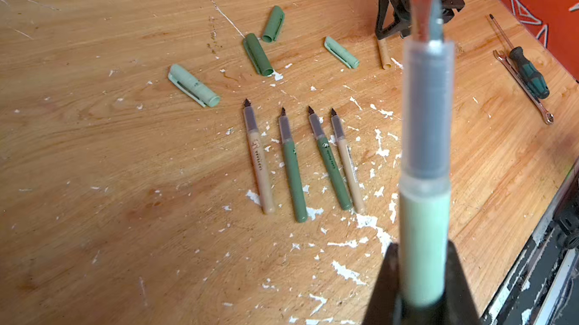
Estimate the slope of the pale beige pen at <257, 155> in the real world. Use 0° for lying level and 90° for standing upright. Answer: 0°
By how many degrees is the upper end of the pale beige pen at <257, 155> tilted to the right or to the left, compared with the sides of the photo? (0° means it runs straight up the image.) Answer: Left by 12°
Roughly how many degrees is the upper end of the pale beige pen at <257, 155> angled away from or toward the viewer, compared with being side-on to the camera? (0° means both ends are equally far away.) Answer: Away by 24°
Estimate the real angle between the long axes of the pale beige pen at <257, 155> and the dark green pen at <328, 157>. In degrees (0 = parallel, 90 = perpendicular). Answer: 4°
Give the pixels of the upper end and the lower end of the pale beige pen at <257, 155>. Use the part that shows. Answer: <245, 99> and <270, 213>
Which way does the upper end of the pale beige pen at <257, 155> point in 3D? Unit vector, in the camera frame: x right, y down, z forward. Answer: [-0.26, -0.90, 0.36]
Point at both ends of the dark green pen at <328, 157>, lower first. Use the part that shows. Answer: <348, 209> and <308, 106>
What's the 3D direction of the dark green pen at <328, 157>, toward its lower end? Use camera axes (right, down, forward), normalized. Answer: [0.32, 0.88, -0.34]
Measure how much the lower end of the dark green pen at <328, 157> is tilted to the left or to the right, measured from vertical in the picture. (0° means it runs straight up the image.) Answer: Right by 21°
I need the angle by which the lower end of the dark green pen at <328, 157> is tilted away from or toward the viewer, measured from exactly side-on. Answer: Toward by 19°
